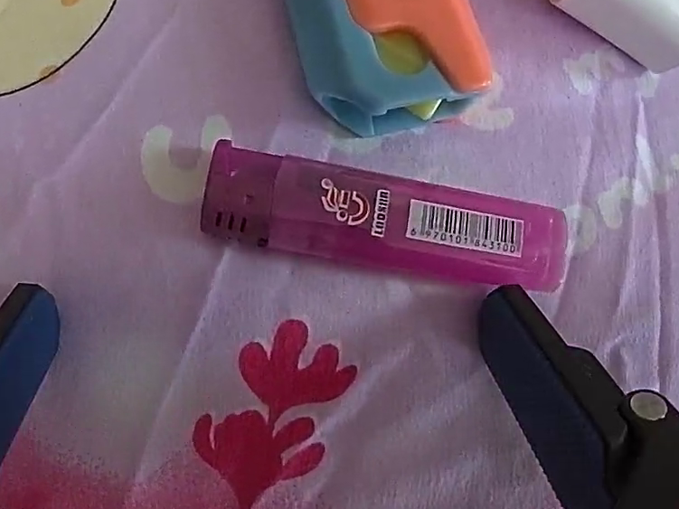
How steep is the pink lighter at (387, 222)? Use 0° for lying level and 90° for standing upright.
4 degrees.

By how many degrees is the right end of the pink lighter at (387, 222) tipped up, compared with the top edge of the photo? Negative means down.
-11

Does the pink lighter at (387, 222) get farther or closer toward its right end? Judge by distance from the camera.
Farther.

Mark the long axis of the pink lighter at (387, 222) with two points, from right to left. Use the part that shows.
(568, 253) and (205, 185)

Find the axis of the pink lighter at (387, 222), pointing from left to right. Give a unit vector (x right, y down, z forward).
x=0.97, y=0.18, z=0.17

